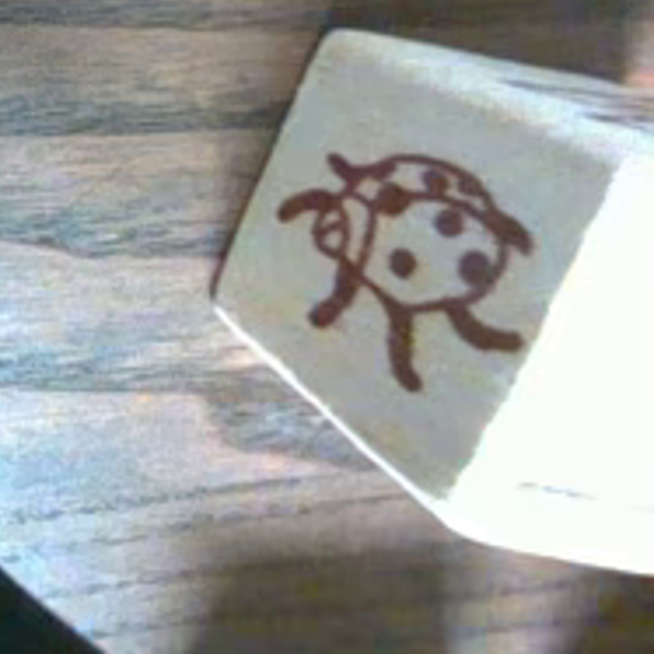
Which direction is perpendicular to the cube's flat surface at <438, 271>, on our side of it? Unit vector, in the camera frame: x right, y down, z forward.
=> x=-0.75, y=-0.11, z=-0.65
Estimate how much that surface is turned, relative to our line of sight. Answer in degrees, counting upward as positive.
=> 10
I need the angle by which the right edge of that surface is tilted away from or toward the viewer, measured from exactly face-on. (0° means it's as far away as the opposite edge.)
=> toward the viewer by 45 degrees
